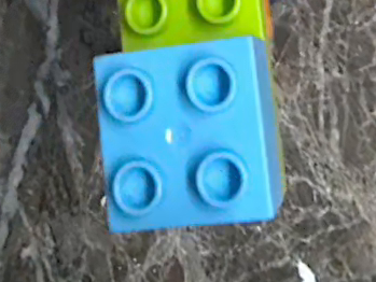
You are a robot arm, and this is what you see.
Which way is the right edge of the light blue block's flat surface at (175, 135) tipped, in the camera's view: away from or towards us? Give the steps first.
Normal (right, down, forward): x=-0.19, y=0.10, z=-0.98
Result: Towards.
